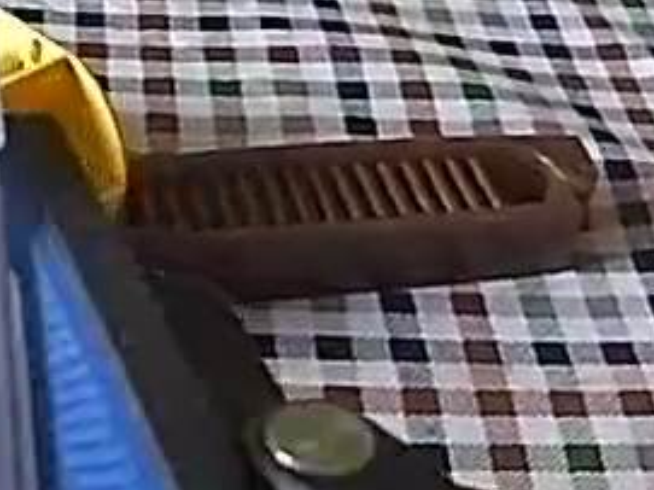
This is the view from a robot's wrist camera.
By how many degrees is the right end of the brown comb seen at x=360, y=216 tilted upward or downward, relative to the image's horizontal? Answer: Up by 3 deg.
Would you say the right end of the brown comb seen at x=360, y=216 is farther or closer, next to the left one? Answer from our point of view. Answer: Farther.
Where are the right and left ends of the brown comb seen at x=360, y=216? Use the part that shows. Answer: x=597, y=200 and x=121, y=223
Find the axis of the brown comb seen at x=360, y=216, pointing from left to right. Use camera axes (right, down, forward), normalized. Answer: (0.92, -0.01, 0.38)
